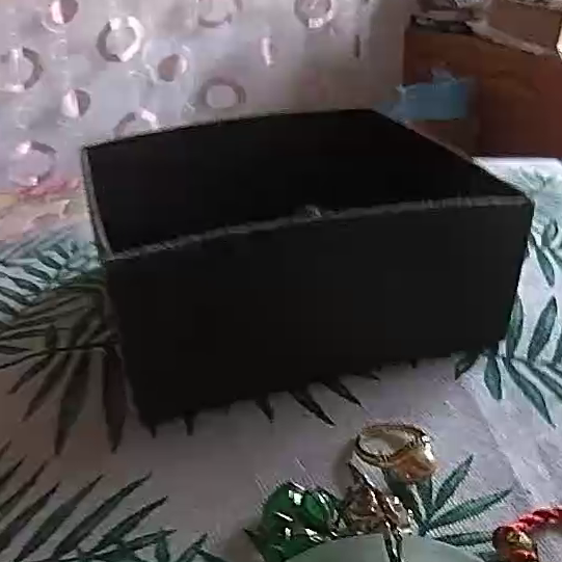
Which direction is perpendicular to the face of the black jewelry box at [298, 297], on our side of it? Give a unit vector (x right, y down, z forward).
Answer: x=0.31, y=0.45, z=-0.84
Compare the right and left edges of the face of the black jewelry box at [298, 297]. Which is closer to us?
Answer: left
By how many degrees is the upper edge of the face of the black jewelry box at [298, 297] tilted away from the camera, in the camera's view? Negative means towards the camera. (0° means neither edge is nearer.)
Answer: -30
